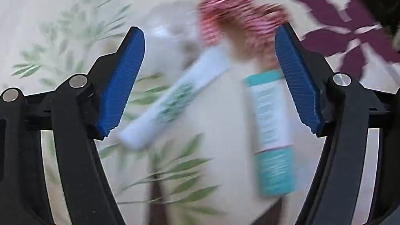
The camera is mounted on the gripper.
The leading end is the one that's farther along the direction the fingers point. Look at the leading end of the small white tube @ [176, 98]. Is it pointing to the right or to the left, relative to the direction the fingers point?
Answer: To the right
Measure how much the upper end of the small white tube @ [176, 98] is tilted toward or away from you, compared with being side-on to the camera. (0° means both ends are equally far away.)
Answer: Away from me by 7 deg
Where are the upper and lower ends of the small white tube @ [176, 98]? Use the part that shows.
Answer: [224, 48] and [126, 146]
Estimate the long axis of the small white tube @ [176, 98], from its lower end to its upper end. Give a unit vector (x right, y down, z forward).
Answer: [0.65, -0.75, 0.14]
